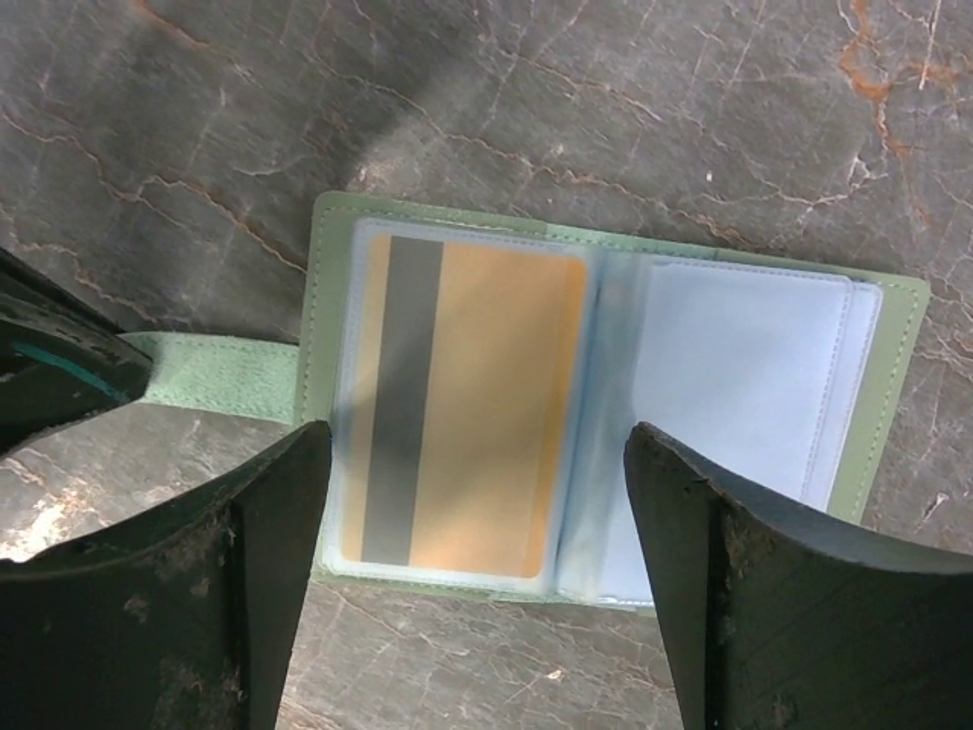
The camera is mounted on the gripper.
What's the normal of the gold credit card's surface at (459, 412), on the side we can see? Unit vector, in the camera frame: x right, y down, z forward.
x=0.01, y=0.19, z=-0.98
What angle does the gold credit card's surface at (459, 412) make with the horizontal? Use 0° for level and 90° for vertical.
1 degree
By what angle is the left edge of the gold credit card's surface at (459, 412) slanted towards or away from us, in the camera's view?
2 degrees away
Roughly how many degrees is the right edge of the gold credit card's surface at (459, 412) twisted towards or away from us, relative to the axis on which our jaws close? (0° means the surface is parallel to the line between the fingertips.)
0 degrees
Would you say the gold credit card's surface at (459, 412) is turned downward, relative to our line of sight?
yes
